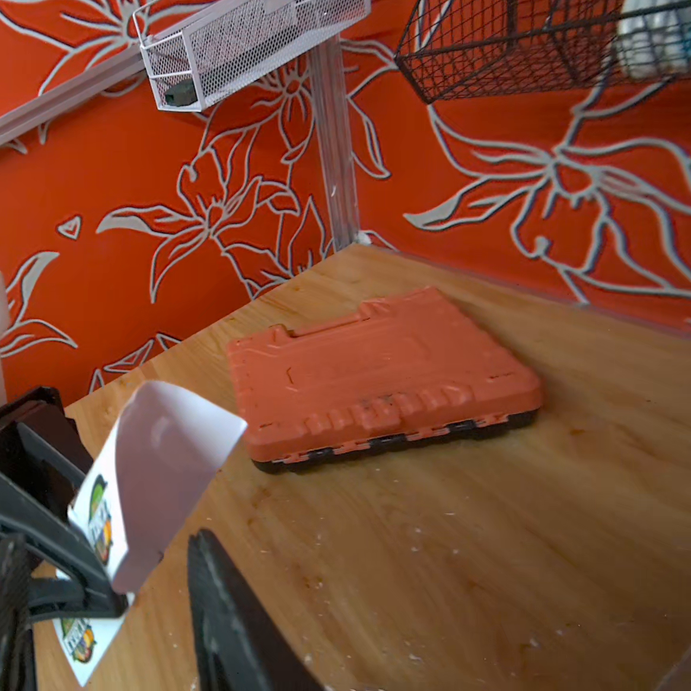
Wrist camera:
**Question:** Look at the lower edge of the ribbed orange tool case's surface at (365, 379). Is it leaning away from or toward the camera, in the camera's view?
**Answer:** Toward.

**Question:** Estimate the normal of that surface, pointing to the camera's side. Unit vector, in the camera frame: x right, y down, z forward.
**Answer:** [-0.09, -0.77, -0.63]

